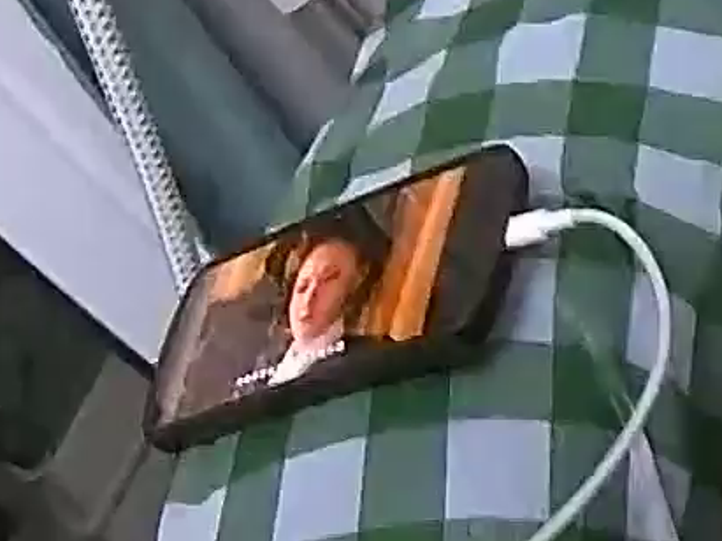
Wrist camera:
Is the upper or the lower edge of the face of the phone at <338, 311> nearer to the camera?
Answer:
lower
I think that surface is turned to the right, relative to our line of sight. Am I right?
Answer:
no
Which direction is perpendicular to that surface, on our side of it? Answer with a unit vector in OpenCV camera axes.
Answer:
[-0.61, -0.59, -0.52]
